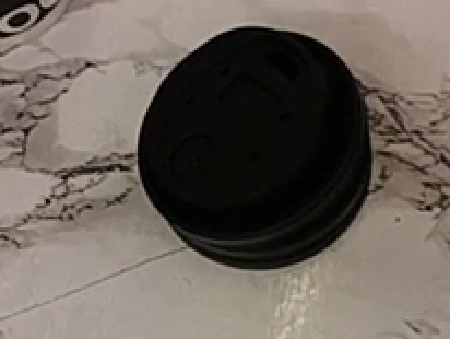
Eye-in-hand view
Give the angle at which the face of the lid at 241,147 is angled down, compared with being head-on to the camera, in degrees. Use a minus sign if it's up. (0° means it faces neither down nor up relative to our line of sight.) -25
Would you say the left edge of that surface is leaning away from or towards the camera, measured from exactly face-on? Away
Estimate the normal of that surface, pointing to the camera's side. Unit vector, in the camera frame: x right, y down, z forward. (-0.40, -0.37, -0.84)
